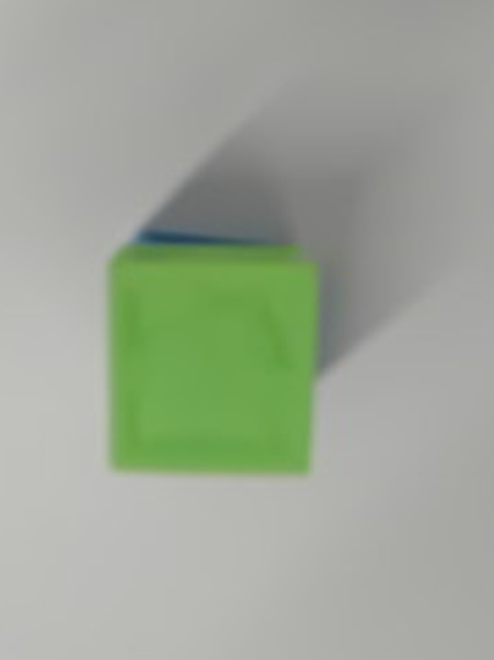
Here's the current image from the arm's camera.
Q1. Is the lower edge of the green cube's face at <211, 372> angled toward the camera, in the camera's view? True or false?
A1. False.

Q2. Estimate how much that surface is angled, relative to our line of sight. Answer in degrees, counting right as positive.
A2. 1

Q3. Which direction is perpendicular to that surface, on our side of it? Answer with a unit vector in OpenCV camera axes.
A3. [0.04, 0.13, -0.99]

